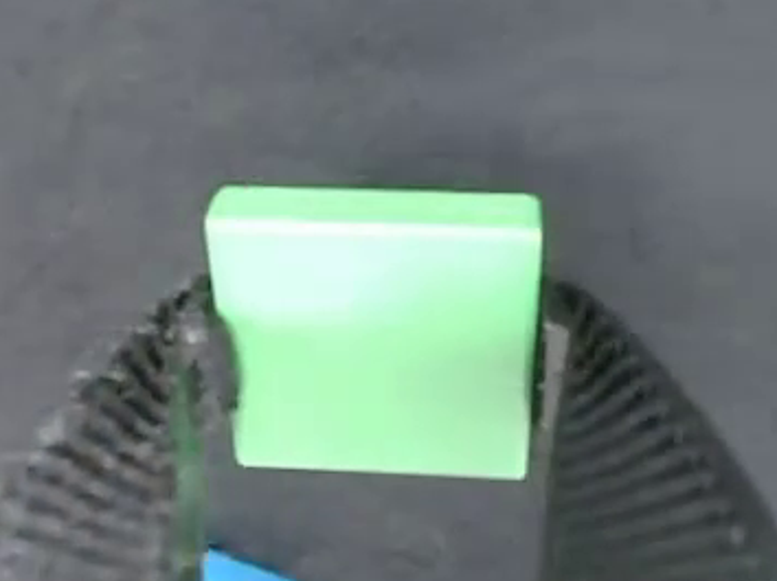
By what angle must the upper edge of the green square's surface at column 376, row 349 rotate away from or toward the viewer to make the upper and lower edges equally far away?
turn it away from the viewer by 35°

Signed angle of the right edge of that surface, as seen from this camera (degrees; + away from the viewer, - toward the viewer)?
-8

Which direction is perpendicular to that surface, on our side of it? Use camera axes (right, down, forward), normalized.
(-0.10, 0.52, -0.85)

